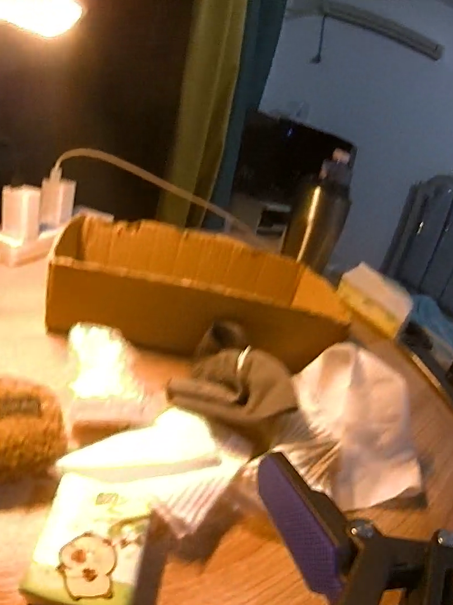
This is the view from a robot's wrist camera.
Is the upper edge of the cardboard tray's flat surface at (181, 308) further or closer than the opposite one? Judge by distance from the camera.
closer
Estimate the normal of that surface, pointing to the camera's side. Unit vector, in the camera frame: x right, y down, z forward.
(0.15, 0.62, -0.77)
